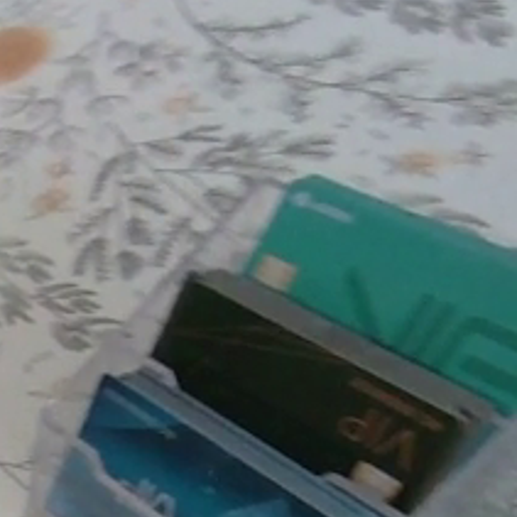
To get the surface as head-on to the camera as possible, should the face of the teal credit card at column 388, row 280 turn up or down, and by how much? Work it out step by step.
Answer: Normal (right, down, forward): [-0.46, -0.07, -0.89]
Result: Turn it down by 3 degrees
